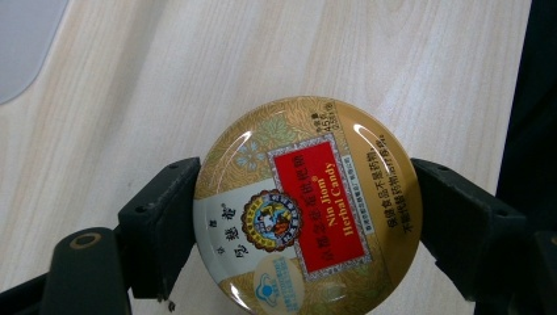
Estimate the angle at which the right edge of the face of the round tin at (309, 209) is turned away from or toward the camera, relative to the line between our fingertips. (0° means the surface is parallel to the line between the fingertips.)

1° toward the camera

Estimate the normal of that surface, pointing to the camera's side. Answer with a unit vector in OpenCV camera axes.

[-0.01, -0.01, -1.00]

